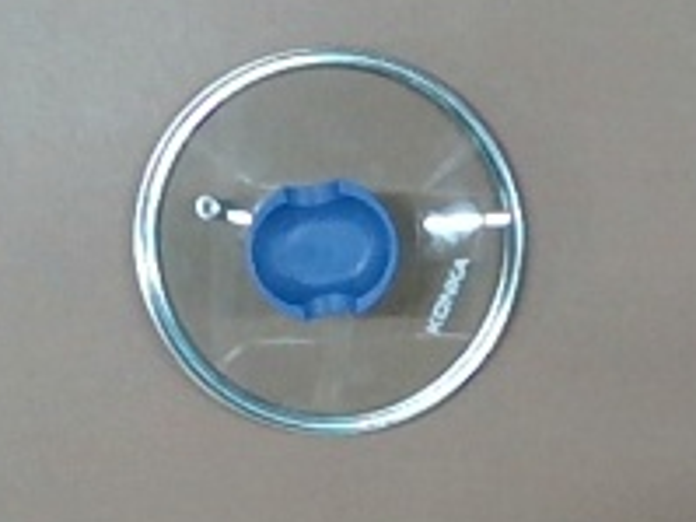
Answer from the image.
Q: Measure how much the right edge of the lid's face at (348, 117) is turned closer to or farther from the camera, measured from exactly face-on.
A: 4° closer to the camera
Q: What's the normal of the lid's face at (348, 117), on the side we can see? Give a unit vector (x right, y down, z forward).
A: x=-0.07, y=0.06, z=-1.00
